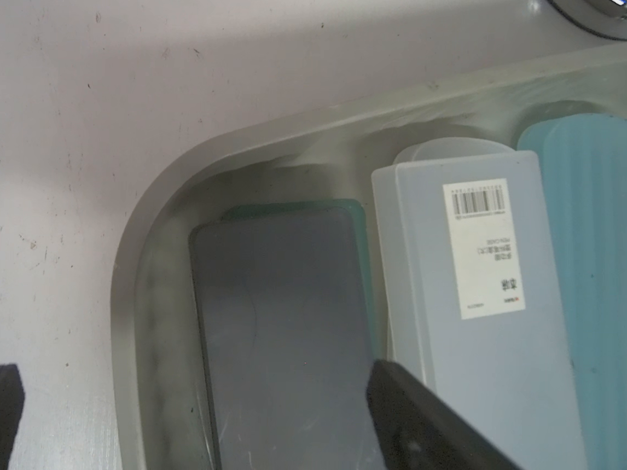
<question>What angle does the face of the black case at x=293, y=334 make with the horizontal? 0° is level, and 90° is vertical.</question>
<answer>2°</answer>
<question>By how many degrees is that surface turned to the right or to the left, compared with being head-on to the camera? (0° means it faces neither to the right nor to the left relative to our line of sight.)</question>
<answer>to the right by 25°</answer>
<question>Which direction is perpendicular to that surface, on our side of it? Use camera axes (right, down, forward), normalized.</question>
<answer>(0.47, 0.06, -0.88)</answer>
